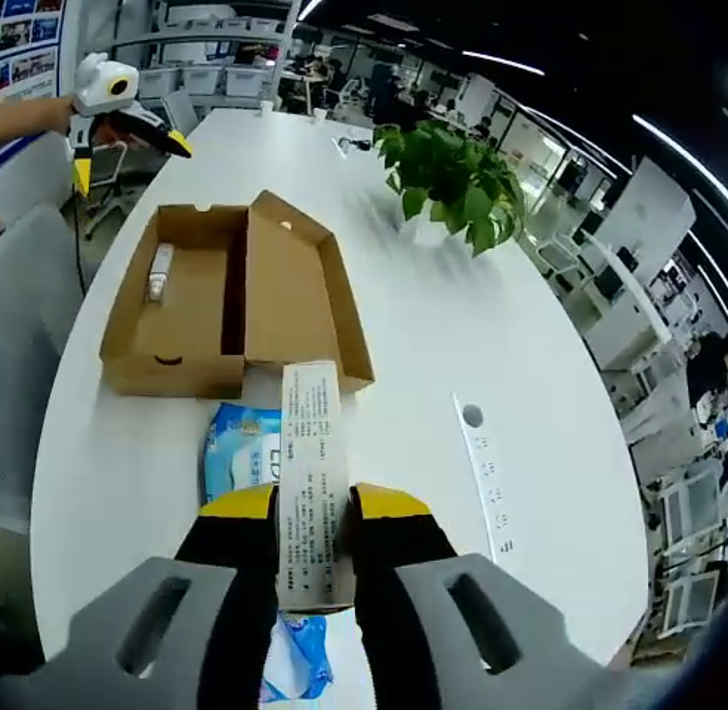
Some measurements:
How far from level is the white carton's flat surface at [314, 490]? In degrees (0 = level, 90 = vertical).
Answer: 18 degrees
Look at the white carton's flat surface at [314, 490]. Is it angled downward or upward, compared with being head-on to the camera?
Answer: Up
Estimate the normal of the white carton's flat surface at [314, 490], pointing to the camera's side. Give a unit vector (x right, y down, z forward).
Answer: x=0.08, y=-0.72, z=-0.69
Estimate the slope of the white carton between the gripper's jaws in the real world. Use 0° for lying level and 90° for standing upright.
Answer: 11 degrees
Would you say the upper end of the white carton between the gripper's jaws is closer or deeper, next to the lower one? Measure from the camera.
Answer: Deeper
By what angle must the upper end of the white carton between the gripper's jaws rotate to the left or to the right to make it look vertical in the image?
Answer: 0 degrees
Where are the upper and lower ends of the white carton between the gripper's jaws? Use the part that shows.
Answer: [311, 361] and [313, 613]
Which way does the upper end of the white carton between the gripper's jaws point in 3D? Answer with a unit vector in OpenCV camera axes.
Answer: x=-0.12, y=-0.69, z=0.71
